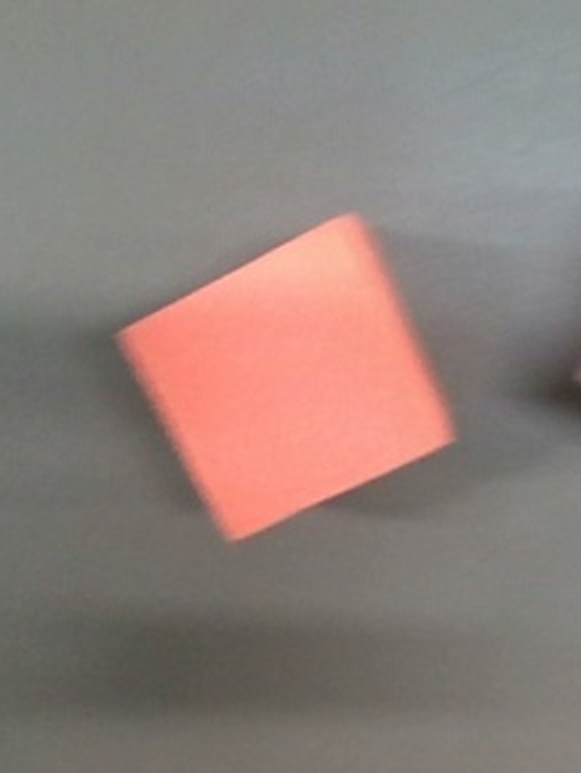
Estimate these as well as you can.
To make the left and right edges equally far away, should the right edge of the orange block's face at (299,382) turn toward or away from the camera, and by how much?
turn it away from the camera by 8 degrees

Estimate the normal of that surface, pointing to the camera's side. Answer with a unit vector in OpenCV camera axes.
[-0.15, 0.11, -0.98]

